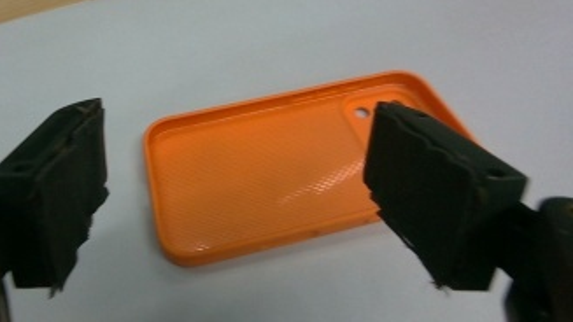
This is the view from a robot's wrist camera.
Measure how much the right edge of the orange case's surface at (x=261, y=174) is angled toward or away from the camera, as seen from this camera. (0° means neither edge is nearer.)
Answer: 6° away from the camera
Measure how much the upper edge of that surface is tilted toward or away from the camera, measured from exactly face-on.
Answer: 30° away from the camera
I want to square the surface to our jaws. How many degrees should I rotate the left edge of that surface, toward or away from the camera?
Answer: turn it 2° toward the camera
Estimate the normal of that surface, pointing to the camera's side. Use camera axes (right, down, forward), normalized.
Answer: x=0.14, y=-0.52, z=-0.84
